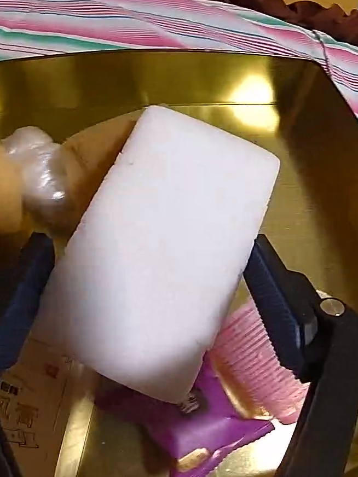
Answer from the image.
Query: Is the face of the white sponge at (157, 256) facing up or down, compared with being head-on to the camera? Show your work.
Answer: Normal (right, down, forward): [0.13, -0.28, -0.95]
Result: up
